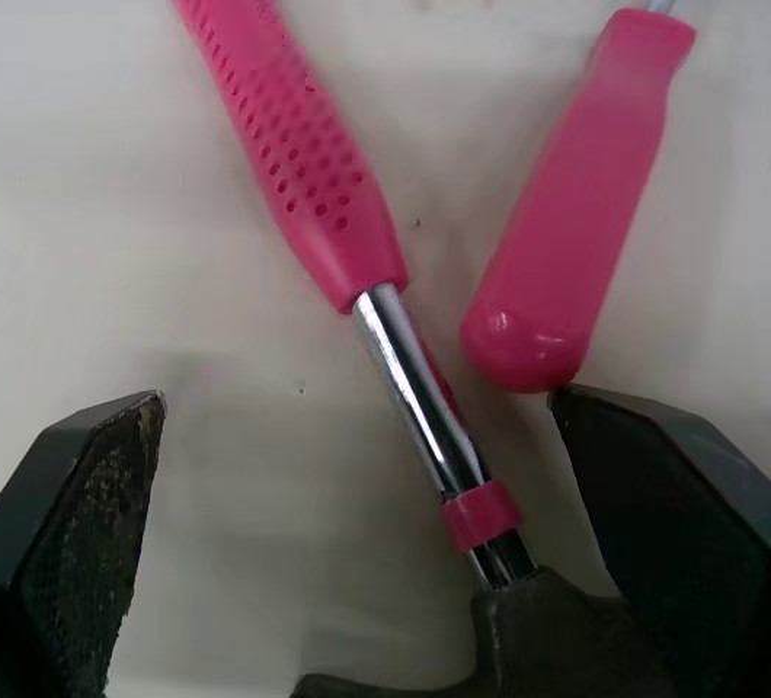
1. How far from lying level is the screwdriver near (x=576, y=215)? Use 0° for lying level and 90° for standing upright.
3°.
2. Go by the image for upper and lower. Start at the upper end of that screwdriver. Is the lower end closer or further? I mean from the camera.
Closer.
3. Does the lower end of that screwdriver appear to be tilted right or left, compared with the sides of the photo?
Left.
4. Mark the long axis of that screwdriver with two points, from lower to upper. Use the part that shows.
(x=502, y=387) and (x=670, y=0)
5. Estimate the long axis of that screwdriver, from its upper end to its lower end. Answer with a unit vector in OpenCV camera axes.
[-0.43, 0.84, -0.33]
